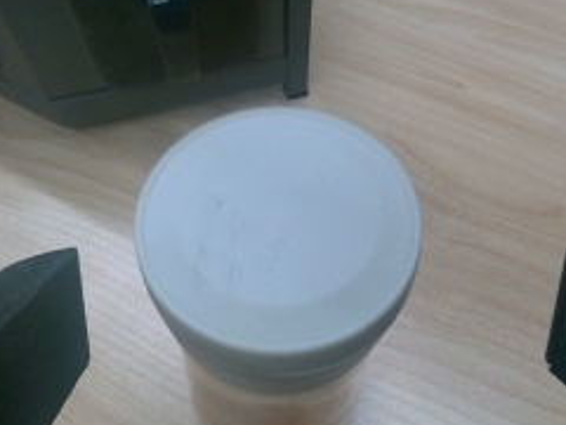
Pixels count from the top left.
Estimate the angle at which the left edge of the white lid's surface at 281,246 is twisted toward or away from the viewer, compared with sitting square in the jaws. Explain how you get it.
Normal (right, down, forward): x=0.01, y=-0.51, z=-0.86
Line between the fingertips: x=1.00, y=0.01, z=0.03
Result: away by 1 degree
